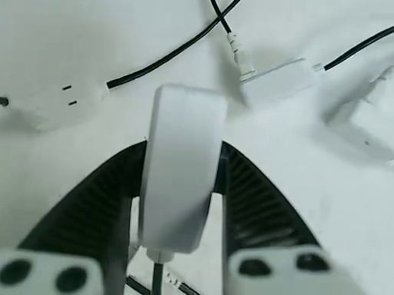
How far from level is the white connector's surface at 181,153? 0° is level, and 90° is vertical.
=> 11°.
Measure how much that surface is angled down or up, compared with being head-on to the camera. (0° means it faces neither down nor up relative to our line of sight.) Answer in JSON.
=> {"direction": "down", "degrees": 11}
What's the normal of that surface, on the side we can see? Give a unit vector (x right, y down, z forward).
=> x=0.03, y=0.17, z=-0.99
